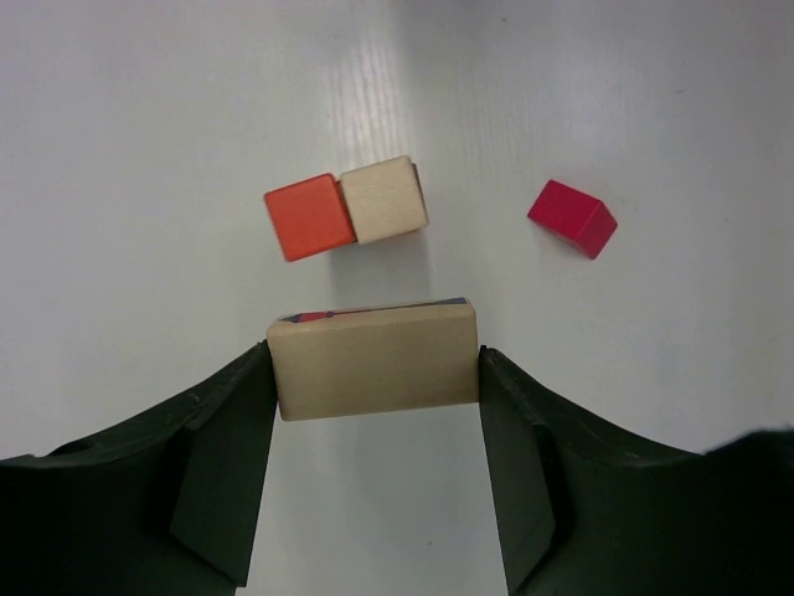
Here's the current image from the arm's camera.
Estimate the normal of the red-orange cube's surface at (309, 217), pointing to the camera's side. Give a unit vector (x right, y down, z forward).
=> x=-0.01, y=0.19, z=-0.98
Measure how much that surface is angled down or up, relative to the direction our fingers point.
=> 39° up
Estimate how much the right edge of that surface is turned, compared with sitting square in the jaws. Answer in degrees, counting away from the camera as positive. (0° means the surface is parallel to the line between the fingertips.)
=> 0
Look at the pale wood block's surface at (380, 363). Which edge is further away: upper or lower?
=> lower
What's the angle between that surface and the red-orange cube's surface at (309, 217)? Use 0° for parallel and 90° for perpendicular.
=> 4°
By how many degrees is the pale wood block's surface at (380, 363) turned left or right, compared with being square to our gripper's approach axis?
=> 2° right
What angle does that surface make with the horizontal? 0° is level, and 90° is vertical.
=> 5°
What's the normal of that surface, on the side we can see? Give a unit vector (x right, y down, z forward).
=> x=0.02, y=0.25, z=-0.97
